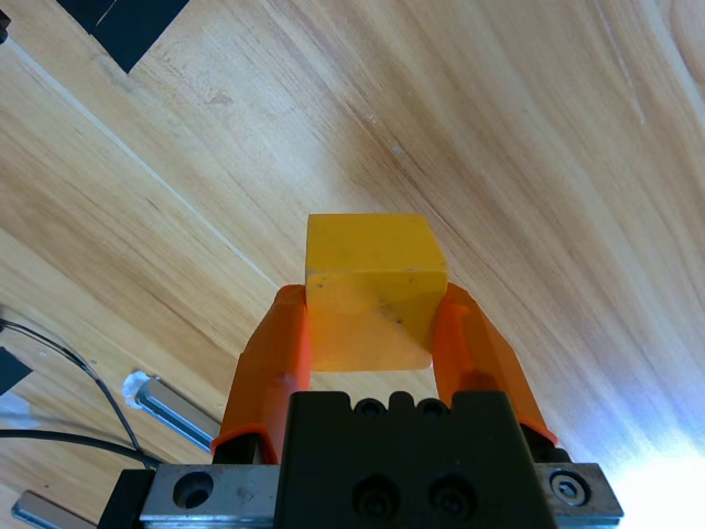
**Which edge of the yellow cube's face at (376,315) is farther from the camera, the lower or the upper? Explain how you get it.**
Normal (right, down, forward): [0.02, 0.55, -0.84]
Result: The lower edge.

